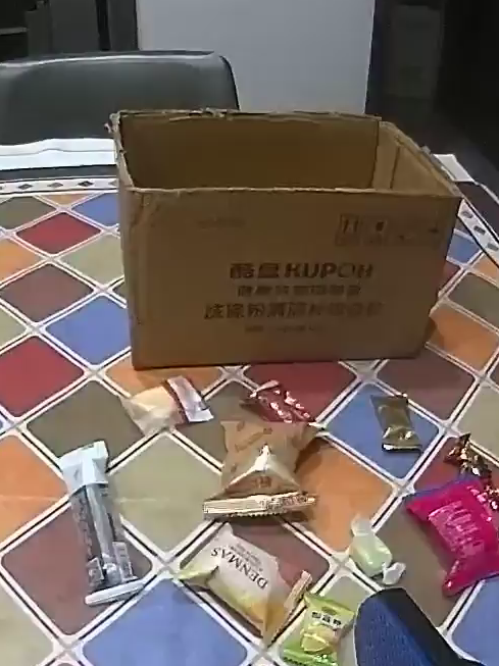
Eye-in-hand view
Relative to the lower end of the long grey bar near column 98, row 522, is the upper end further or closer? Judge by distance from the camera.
further
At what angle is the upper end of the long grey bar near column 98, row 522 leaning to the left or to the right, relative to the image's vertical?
16° left
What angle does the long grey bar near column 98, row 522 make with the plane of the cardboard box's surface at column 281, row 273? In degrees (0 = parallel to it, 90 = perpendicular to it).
77°
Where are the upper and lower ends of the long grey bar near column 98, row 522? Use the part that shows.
column 76, row 446 and column 121, row 599
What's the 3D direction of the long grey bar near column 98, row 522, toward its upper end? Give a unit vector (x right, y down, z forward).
(-0.40, -0.61, 0.69)
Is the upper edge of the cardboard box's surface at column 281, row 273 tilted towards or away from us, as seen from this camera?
towards
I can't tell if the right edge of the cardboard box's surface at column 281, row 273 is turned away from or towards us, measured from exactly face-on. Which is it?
away
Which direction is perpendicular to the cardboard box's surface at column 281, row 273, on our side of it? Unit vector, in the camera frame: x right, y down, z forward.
(0.18, 0.65, -0.74)
